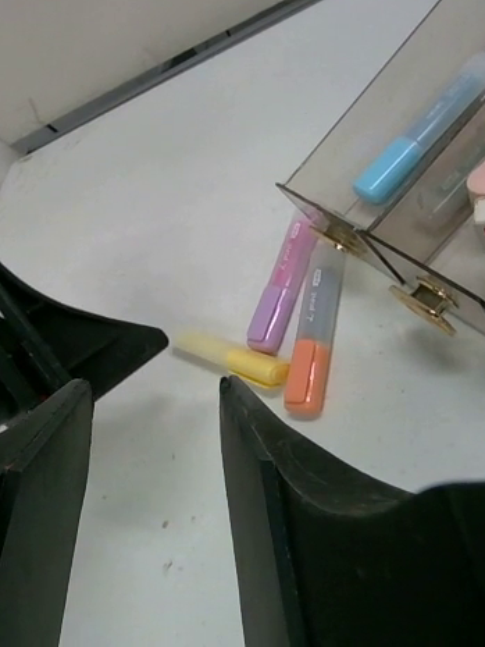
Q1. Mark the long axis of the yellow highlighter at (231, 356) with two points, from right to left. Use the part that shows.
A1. (285, 379) and (178, 334)

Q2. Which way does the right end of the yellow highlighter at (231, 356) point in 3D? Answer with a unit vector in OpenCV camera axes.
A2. [0.66, 0.22, -0.71]

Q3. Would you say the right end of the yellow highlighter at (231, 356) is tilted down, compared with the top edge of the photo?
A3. Yes.

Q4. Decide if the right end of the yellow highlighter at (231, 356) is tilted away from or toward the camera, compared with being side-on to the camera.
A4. Toward.

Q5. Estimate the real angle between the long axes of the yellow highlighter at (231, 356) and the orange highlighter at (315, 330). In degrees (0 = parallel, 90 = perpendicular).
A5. 67 degrees.

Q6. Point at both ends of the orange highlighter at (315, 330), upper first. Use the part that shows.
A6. (328, 243) and (302, 417)

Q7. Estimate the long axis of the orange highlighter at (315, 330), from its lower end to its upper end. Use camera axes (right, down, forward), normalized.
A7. [0.19, -0.87, 0.46]

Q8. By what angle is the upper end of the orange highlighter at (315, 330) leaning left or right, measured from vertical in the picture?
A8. 8 degrees right.

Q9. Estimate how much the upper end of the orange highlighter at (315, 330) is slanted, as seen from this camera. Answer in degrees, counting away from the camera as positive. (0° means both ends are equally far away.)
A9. 29

